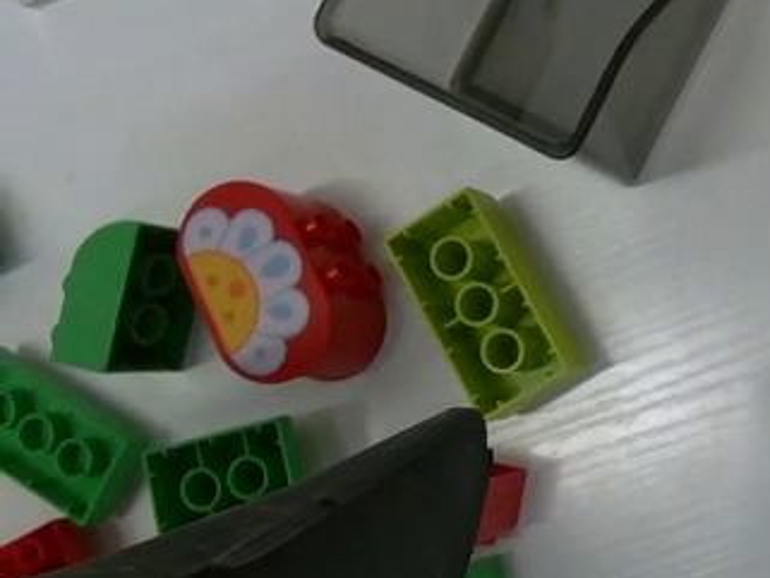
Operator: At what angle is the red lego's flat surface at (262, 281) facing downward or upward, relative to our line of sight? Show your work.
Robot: Normal (right, down, forward): [-0.46, -0.07, -0.88]
Result: Upward by 5°
